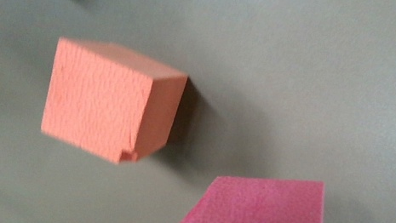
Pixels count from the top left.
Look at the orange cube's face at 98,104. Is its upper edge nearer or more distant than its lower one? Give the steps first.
Normal (right, down, forward): (-0.30, 0.14, -0.94)
Result: Nearer.
